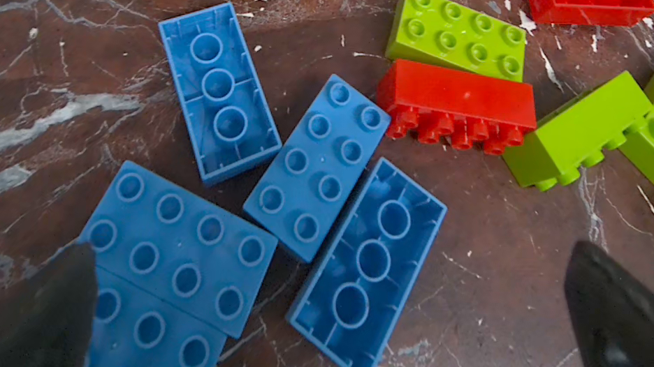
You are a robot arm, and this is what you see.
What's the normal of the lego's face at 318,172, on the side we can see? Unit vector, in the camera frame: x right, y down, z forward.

(0.18, -0.17, -0.97)

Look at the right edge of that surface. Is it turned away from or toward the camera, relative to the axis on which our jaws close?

Away from the camera.

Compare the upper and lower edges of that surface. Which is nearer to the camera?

The lower edge.

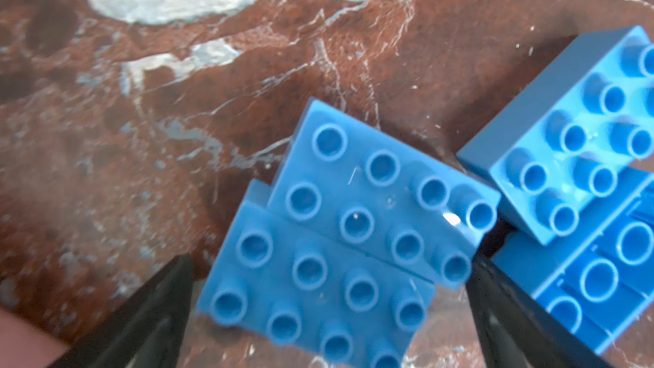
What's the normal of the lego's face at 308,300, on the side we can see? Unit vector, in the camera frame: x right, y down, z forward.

(0.11, 0.32, -0.94)

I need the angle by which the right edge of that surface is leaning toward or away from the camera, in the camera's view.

4° away from the camera.

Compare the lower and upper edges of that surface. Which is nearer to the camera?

The upper edge.

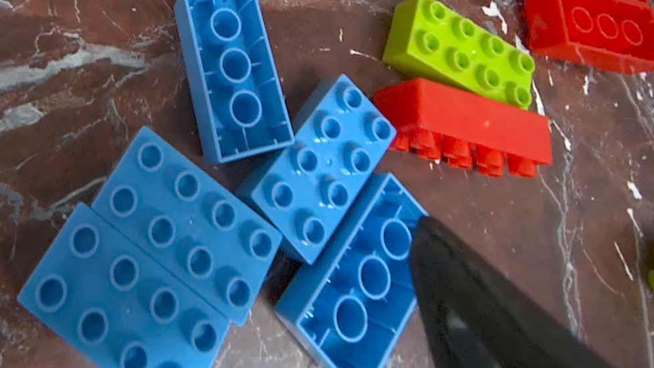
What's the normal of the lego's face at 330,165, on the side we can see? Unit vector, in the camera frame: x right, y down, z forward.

(0.49, -0.04, -0.87)

